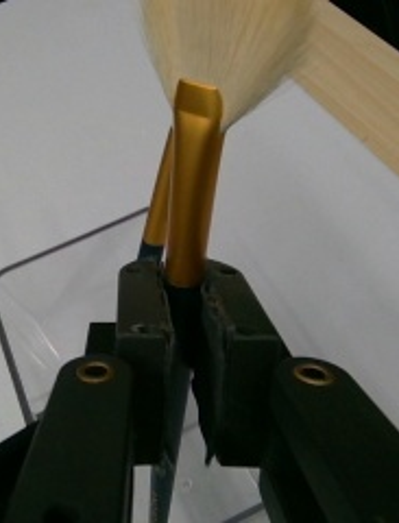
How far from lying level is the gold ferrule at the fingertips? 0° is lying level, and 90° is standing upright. 58°
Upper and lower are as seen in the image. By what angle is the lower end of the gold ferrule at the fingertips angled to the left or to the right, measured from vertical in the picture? 7° left
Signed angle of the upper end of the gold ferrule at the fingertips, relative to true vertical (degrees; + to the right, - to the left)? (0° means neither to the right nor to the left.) 8
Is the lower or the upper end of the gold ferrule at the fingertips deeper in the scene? lower
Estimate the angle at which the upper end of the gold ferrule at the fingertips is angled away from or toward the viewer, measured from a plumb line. 31° away
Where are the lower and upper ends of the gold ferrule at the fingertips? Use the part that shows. (181, 287) and (205, 80)
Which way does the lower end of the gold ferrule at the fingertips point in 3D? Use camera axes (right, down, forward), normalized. x=-0.12, y=0.88, z=0.47
